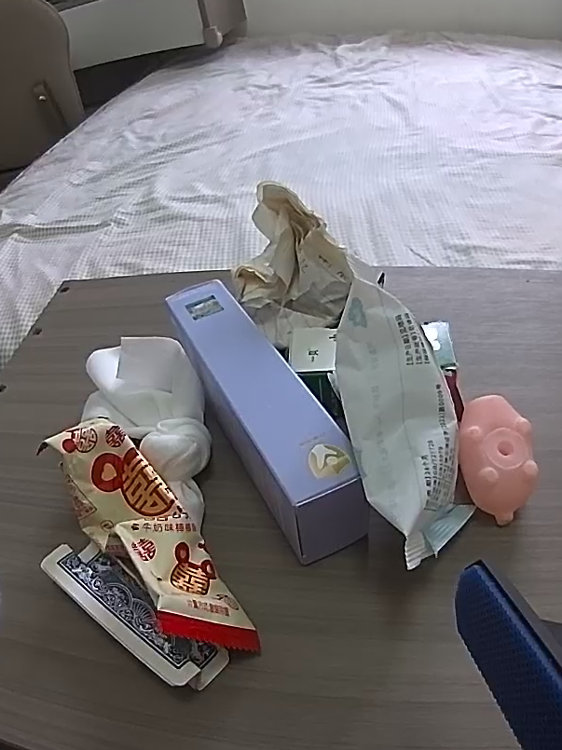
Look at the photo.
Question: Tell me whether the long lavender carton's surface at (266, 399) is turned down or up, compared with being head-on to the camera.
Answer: Up

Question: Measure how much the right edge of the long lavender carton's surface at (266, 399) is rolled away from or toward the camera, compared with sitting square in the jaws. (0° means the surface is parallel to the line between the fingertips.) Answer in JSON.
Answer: {"direction": "toward", "degrees": 10}

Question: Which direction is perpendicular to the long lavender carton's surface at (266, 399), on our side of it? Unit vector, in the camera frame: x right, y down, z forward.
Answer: [-0.11, -0.73, -0.67]

